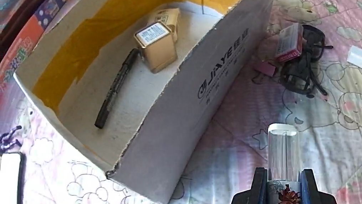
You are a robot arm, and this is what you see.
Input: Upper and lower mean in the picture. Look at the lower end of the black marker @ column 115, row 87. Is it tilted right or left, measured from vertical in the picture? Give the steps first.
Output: Ends: lower column 98, row 128; upper column 137, row 48
Result: left
